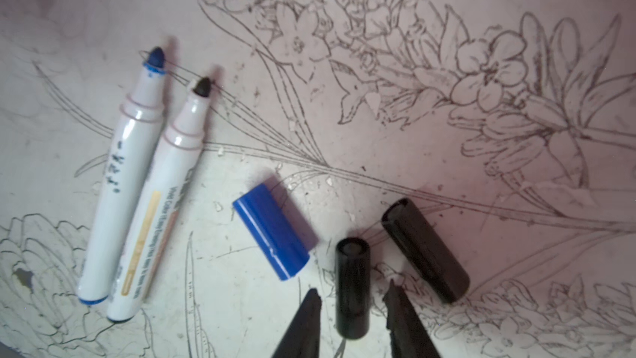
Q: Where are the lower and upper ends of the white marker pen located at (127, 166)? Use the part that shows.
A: (89, 304) and (160, 48)
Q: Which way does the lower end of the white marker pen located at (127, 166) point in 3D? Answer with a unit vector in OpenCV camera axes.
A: x=-0.45, y=0.79, z=0.42
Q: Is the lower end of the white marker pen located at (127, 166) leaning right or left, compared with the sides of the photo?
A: left
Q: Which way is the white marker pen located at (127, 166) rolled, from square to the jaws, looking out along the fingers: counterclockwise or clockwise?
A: clockwise
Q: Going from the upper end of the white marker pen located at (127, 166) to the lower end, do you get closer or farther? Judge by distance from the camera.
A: farther
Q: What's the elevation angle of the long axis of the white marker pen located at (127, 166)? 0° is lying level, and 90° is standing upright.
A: 2°
